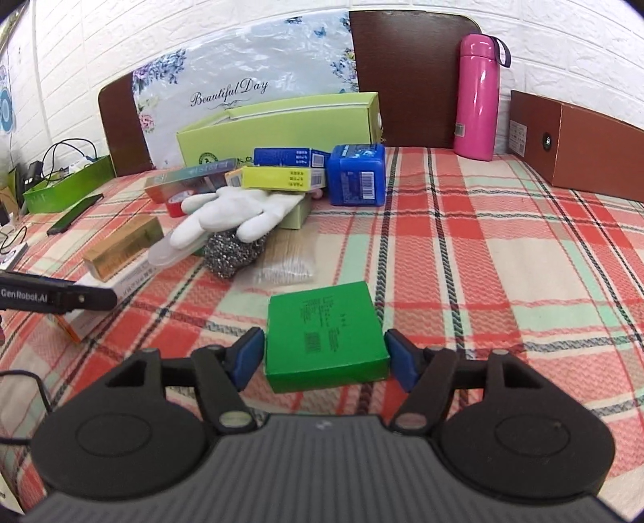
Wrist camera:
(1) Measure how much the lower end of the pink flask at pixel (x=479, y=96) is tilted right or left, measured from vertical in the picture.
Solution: left by 7°
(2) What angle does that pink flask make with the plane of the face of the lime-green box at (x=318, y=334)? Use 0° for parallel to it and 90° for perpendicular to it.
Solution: 75°
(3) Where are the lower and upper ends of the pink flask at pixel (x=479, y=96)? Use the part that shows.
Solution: (x=469, y=157) and (x=484, y=34)
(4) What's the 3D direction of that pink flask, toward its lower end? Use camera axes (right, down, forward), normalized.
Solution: x=-0.09, y=0.87, z=0.48
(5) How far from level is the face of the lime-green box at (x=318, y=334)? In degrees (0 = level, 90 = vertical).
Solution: 4°
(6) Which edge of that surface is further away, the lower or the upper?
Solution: upper
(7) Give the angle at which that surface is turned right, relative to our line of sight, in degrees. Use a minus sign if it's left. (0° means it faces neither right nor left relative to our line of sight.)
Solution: -12
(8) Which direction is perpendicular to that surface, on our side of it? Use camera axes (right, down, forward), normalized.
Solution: x=-0.15, y=-0.82, z=-0.56
